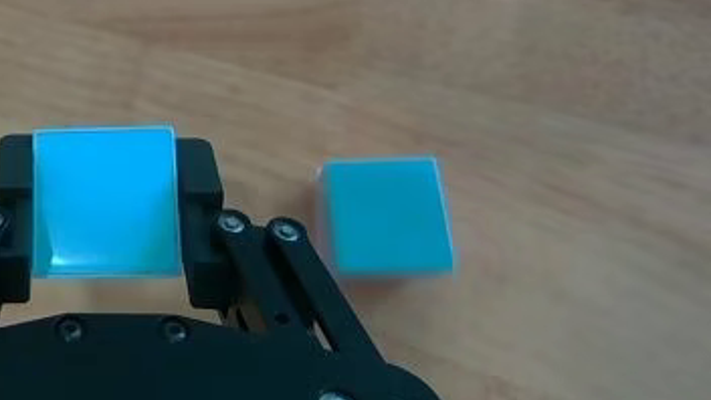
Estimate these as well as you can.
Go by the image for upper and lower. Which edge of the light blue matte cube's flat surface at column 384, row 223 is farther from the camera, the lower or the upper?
the upper edge
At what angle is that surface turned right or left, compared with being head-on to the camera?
right by 6°
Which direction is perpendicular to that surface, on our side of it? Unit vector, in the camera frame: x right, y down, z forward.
x=0.08, y=-0.17, z=-0.98
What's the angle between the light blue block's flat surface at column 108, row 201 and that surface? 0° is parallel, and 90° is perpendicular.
8°
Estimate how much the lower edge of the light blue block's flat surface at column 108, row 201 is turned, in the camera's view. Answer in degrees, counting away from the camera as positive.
-8
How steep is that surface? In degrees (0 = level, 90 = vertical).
7°
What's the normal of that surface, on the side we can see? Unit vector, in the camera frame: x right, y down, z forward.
x=0.22, y=-0.15, z=-0.96
